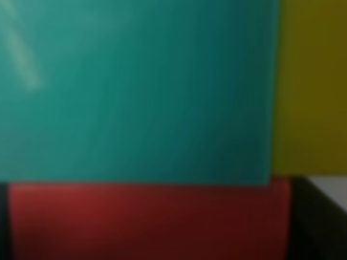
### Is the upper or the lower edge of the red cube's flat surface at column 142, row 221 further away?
The lower edge

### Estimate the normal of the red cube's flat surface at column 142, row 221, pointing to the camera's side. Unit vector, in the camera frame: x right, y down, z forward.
x=0.04, y=0.38, z=-0.92

